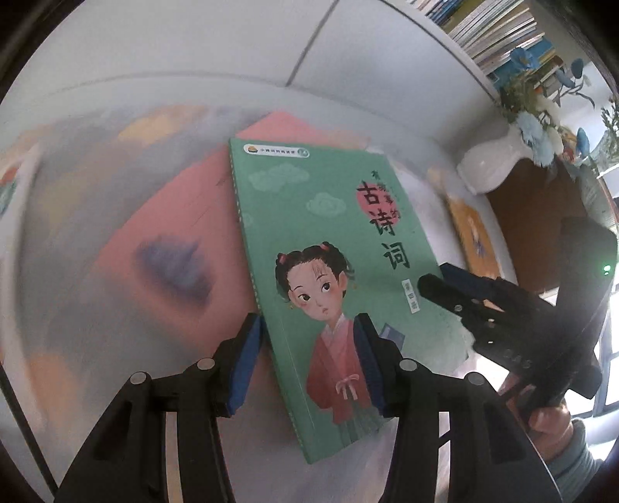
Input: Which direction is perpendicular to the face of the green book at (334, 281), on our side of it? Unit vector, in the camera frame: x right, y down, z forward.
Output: x=0.36, y=-0.42, z=-0.83
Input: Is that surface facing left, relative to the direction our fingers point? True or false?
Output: false
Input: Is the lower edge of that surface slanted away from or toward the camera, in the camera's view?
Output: toward
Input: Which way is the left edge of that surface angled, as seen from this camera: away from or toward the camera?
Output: toward
